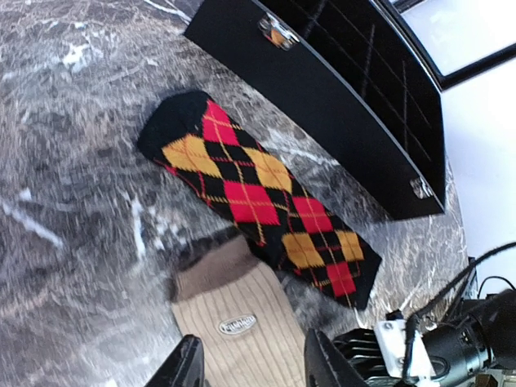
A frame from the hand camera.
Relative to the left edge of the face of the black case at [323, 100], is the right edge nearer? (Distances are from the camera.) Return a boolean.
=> True
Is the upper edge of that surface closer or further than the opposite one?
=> Closer.
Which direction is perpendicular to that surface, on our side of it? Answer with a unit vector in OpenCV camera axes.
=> (-0.36, 0.83, -0.43)
